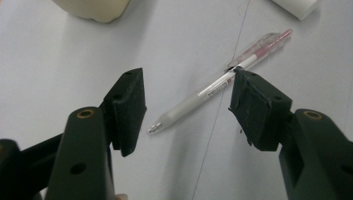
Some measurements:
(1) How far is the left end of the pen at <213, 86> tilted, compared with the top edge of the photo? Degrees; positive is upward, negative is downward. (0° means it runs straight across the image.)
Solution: -37
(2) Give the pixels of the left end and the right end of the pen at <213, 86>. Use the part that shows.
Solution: <149, 134> and <290, 28>
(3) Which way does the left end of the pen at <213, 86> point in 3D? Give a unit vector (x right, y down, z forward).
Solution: [-0.80, 0.60, 0.00]
